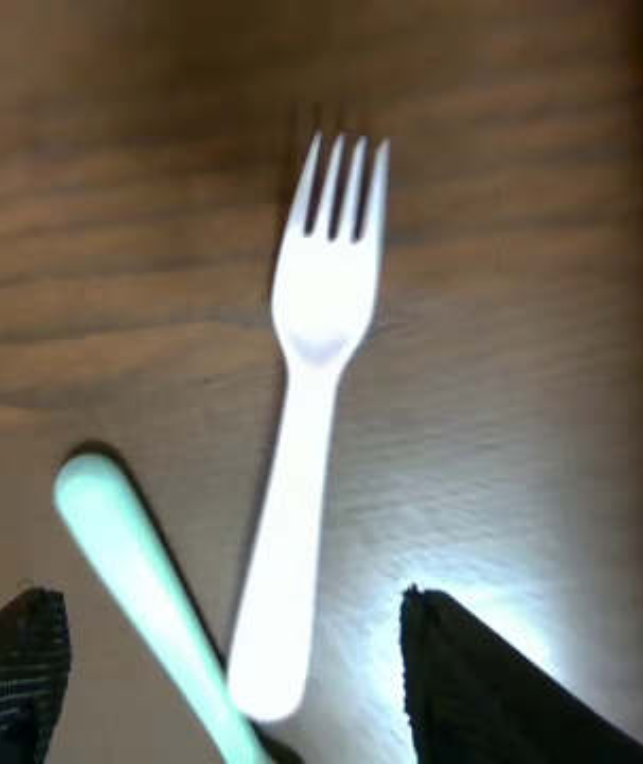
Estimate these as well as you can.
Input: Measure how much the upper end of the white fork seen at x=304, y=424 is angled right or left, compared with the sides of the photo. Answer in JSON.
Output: {"direction": "right", "degrees": 8}
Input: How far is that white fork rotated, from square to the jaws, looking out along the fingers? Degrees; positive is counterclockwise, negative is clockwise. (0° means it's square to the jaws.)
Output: -6
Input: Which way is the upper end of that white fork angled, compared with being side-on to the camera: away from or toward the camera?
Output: toward
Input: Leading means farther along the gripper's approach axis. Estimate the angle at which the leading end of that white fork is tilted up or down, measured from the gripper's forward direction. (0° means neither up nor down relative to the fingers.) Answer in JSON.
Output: {"direction": "up", "degrees": 74}
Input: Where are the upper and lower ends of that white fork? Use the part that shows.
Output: x=343, y=136 and x=262, y=721
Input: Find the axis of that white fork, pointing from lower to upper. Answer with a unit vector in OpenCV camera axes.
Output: [0.14, -0.98, -0.16]
